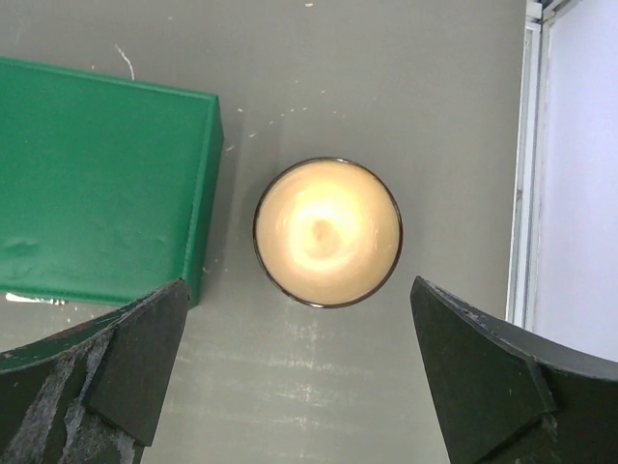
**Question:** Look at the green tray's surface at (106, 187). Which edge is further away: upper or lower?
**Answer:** The upper edge

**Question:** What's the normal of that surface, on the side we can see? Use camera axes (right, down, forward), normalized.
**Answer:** x=0.16, y=-0.12, z=-0.98

